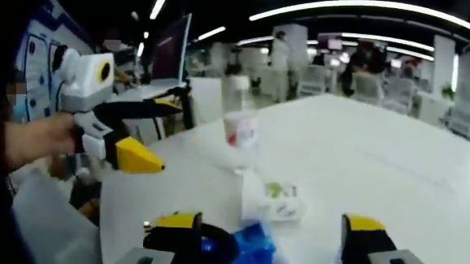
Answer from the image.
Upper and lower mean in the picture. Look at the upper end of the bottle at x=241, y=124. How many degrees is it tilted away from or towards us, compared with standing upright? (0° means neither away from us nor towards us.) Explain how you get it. Ends: upper x=237, y=75; lower x=247, y=173
Axis, lower to upper (right, down, forward): [-0.11, -0.97, -0.24]
Up: [-0.09, -0.92, -0.39]
Result: Away by 9 degrees.
